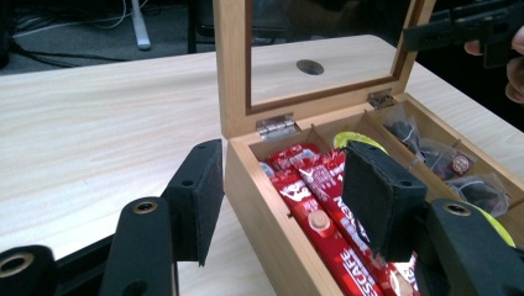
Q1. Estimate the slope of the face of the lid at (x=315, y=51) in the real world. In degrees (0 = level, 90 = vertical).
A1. 78°.

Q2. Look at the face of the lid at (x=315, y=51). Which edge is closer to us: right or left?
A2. Left.

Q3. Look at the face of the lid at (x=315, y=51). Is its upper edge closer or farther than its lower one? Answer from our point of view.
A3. Closer.

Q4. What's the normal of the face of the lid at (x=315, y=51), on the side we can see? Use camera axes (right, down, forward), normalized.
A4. x=0.51, y=0.54, z=-0.67

